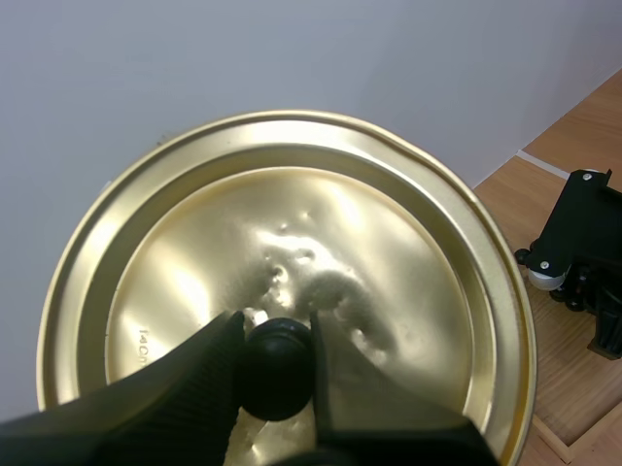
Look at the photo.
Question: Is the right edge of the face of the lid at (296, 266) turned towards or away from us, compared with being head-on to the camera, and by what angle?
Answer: 5° towards.

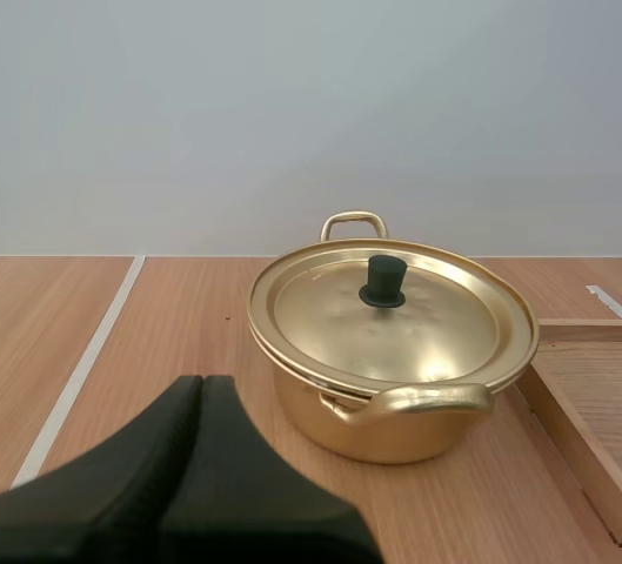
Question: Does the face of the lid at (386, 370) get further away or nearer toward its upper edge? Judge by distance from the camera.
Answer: Further away.

